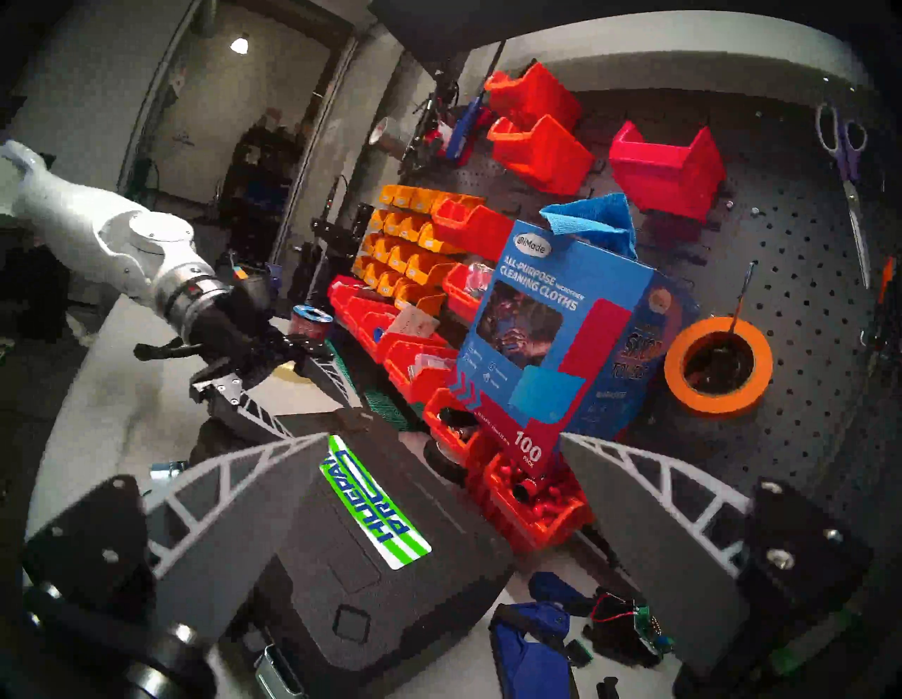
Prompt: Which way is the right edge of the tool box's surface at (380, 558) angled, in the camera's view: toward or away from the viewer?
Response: Away

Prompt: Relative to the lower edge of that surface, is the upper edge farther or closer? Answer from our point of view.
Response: Farther

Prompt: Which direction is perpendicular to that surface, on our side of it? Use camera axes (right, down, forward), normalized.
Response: (0.40, -0.88, -0.27)

